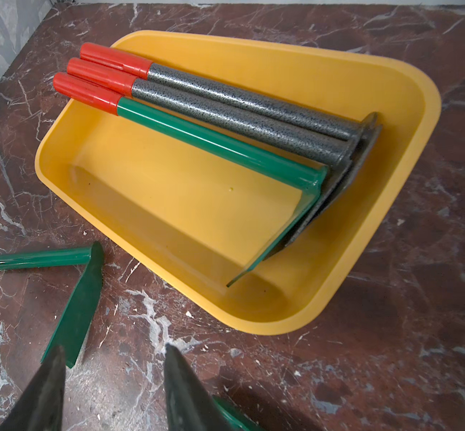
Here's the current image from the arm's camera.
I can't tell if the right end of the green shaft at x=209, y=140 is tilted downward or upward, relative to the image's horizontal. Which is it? downward
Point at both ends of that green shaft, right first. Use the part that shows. x=320, y=184 and x=117, y=104
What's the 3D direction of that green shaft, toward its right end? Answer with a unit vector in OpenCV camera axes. x=0.89, y=0.46, z=0.06
